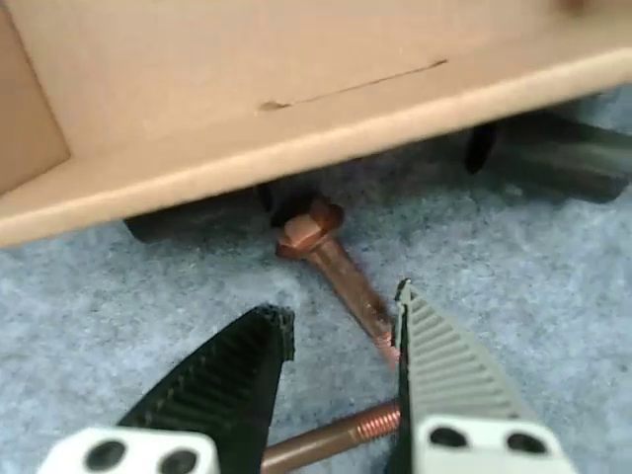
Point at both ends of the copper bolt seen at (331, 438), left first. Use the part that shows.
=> (259, 464) and (400, 414)
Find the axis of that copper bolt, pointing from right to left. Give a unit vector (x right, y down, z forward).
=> (-0.92, 0.37, 0.11)
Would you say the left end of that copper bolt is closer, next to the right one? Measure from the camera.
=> No.
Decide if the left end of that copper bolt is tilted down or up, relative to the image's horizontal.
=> Down.
